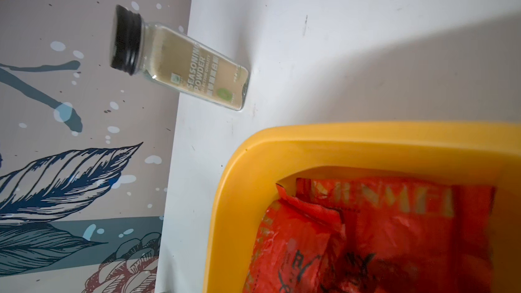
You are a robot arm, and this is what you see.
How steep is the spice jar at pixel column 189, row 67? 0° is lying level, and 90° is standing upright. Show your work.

Ends: right column 246, row 91; left column 112, row 35
Axis, left to right (right, down, forward): x=0.84, y=0.17, z=0.52
Up: x=-0.80, y=-0.15, z=-0.59
Result: 85°

